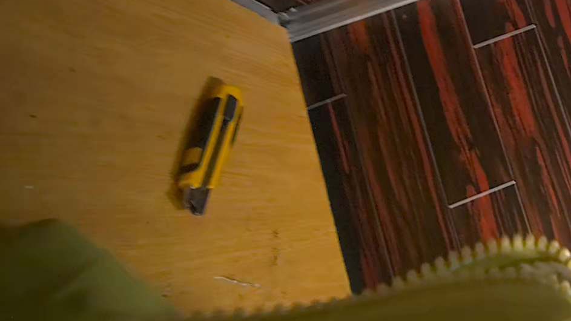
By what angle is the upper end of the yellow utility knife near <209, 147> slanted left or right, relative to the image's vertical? 19 degrees right
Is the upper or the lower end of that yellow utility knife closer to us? lower
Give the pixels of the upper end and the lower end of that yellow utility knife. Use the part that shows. <230, 85> and <186, 214>
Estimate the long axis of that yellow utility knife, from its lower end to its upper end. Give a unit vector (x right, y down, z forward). (0.12, -0.79, 0.60)
